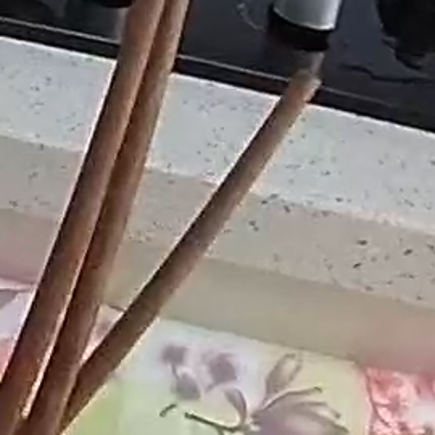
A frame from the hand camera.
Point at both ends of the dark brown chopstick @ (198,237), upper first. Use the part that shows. (317,62) and (68,404)
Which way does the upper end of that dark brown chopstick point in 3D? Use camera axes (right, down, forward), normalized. (0.59, -0.80, -0.08)
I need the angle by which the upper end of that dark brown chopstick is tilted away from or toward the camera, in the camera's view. toward the camera by 6 deg
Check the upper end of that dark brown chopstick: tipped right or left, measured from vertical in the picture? right
